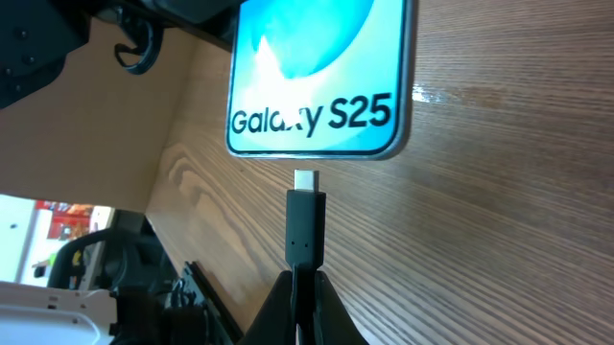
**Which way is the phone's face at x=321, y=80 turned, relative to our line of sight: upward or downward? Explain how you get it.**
Normal (right, down, forward): (-0.58, -0.09, -0.81)
Result: Up.

